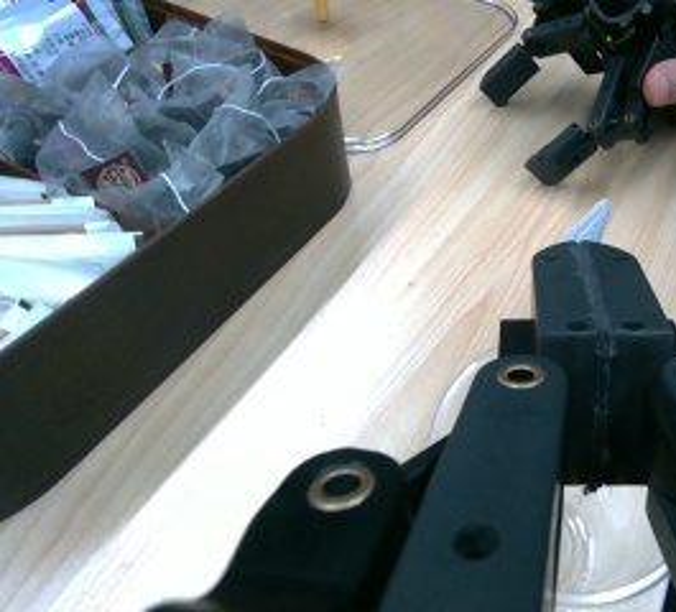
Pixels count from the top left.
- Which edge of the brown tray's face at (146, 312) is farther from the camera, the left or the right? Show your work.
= Normal (right, down, forward): [0.80, 0.40, -0.45]
Result: right
